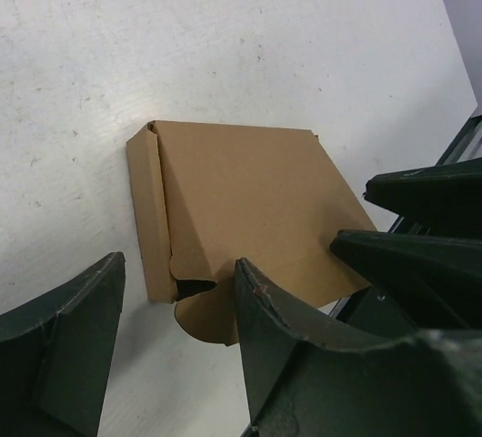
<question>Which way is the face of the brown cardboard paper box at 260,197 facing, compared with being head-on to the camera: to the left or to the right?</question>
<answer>To the right</answer>
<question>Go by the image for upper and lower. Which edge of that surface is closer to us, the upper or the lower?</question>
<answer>The lower edge</answer>
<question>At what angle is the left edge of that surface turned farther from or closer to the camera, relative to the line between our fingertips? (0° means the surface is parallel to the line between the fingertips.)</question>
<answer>25° closer to the camera</answer>
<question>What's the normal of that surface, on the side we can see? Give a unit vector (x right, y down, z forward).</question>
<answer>(0.53, -0.49, -0.69)</answer>
